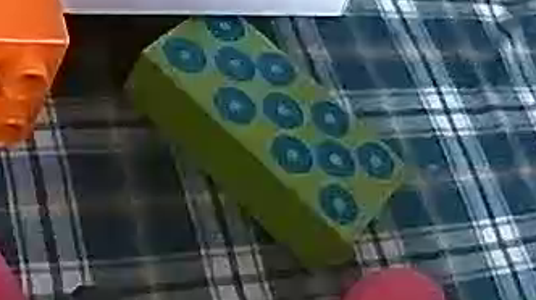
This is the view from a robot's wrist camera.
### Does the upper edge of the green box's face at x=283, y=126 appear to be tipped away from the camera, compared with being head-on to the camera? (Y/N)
Y

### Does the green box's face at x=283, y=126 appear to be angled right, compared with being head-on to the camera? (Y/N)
Y

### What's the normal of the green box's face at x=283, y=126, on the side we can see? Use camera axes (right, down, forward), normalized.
x=0.41, y=-0.56, z=-0.72

